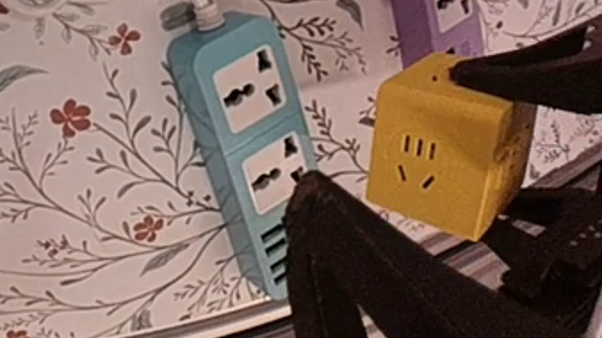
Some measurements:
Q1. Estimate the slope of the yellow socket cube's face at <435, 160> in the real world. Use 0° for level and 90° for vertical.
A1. 74 deg

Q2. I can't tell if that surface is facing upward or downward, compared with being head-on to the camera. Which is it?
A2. down

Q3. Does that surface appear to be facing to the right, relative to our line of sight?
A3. no

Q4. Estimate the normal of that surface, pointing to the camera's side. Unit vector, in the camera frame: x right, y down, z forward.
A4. (-0.62, 0.33, -0.71)

